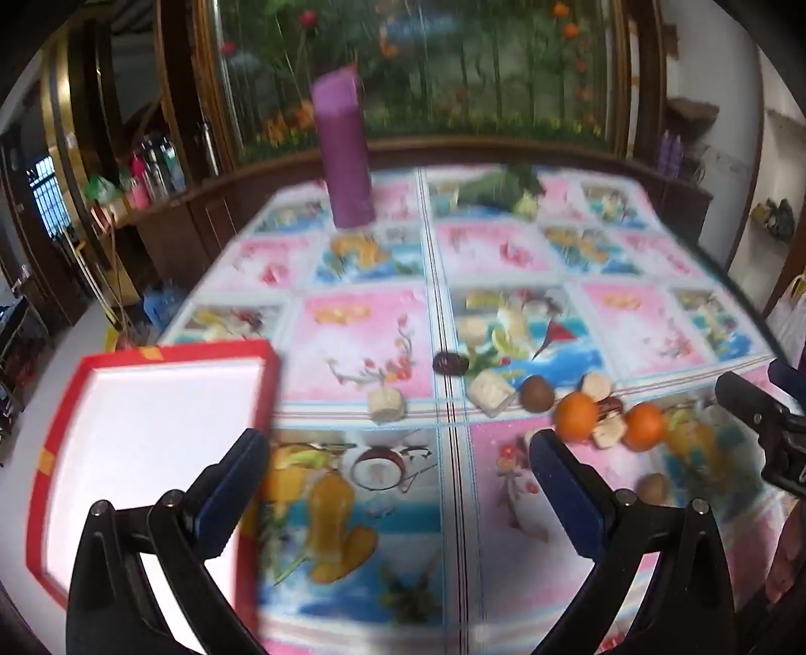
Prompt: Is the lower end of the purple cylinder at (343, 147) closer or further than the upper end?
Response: further

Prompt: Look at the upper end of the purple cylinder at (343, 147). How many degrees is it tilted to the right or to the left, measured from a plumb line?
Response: to the right by 1°

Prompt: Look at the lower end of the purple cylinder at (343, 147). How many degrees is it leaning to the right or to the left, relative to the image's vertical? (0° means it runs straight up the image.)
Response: to the right by 9°

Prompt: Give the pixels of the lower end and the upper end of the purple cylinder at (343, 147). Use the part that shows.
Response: (356, 228) and (331, 68)

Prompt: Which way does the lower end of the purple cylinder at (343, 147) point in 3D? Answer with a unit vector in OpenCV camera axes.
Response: (0.07, 0.71, 0.70)

